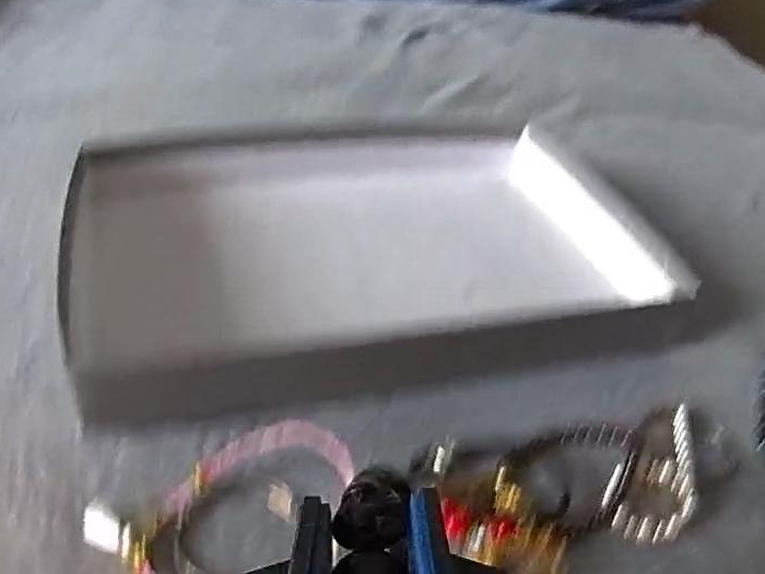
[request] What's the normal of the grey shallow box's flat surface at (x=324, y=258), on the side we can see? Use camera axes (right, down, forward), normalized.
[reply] [0.13, -0.78, -0.61]
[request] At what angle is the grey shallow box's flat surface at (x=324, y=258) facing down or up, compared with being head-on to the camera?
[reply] Up by 54 deg
